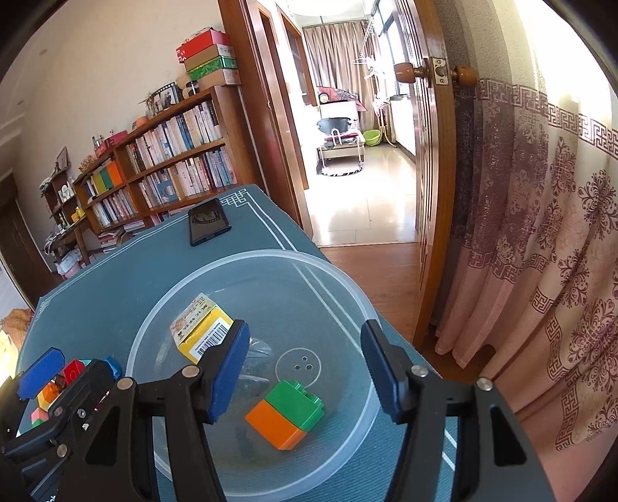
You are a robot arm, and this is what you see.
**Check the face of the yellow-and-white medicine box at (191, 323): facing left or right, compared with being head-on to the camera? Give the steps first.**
Normal (right, down, forward): x=-0.43, y=-0.69, z=-0.58
Result: left

